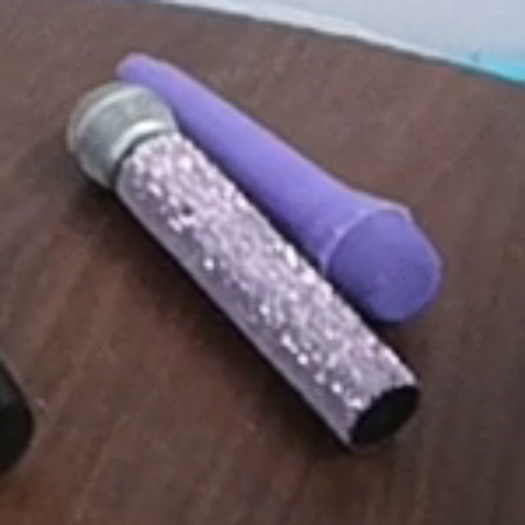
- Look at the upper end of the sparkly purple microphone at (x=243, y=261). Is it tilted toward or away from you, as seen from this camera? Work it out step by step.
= Ends: upper (x=88, y=93); lower (x=395, y=431)
Axis, lower to upper (right, down, forward): (-0.53, -0.59, 0.61)
Result: away
